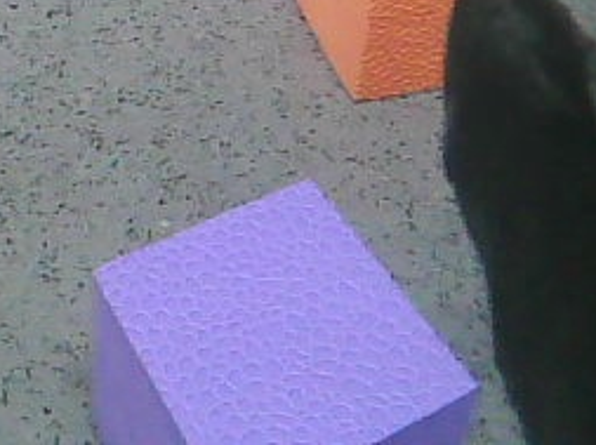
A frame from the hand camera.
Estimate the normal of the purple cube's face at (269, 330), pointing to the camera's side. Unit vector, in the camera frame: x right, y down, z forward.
x=0.10, y=-0.63, z=-0.77
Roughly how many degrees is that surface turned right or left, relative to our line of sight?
Right by 6 degrees.
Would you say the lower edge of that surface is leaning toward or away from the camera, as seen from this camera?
Toward the camera.
